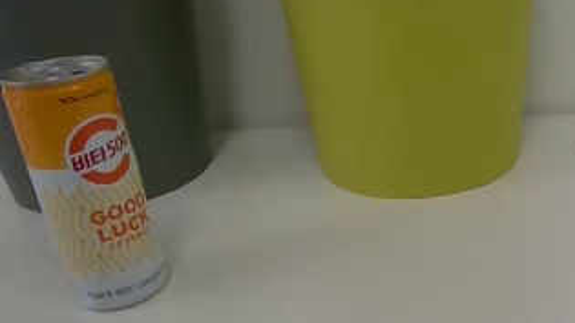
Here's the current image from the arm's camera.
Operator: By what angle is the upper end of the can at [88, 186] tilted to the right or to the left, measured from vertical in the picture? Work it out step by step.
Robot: Ends: upper [51, 58]; lower [123, 307]
Result: 16 degrees to the left
